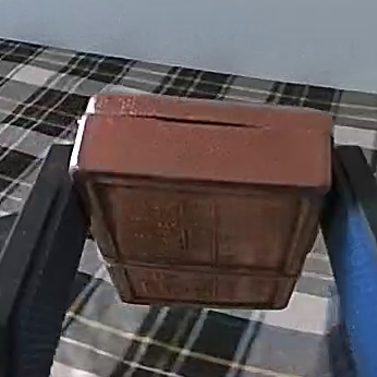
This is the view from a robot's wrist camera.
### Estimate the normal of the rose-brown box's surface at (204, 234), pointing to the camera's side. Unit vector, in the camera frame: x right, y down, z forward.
[-0.08, 0.84, -0.54]

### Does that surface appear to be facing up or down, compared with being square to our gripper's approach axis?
Down.

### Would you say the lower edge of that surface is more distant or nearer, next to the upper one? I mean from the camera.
More distant.

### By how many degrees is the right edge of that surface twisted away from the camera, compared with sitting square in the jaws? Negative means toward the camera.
-4

